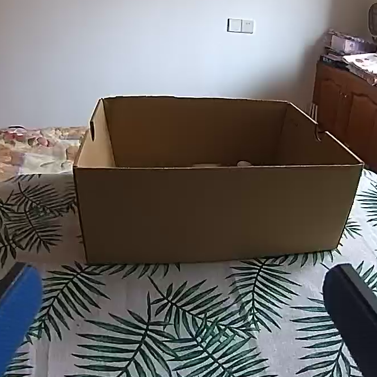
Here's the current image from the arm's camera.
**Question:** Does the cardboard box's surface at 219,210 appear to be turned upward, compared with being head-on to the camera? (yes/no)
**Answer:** No.

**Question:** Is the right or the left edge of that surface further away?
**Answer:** Right.

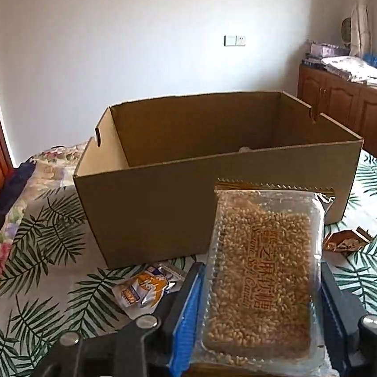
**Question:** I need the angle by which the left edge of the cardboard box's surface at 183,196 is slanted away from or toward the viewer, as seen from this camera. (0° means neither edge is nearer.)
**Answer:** Toward by 10 degrees.

